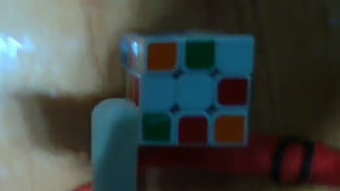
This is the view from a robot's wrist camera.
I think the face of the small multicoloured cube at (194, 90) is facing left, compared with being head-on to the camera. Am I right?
nope

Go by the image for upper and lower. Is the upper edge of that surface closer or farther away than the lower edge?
closer

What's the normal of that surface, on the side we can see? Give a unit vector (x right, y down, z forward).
x=0.22, y=0.16, z=-0.96

